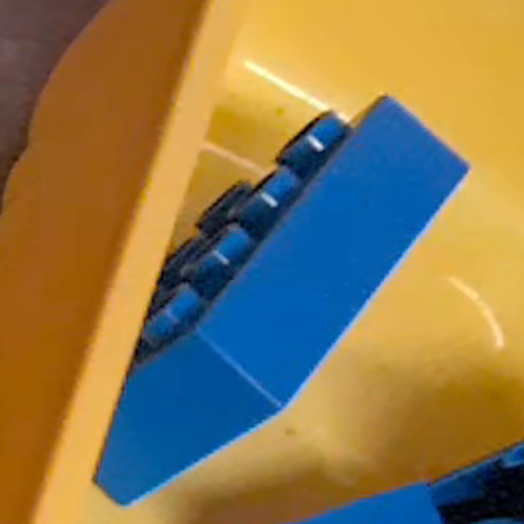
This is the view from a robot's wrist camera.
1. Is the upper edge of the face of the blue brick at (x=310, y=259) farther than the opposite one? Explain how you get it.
Normal (right, down, forward): [0.66, -0.49, -0.58]
Result: yes
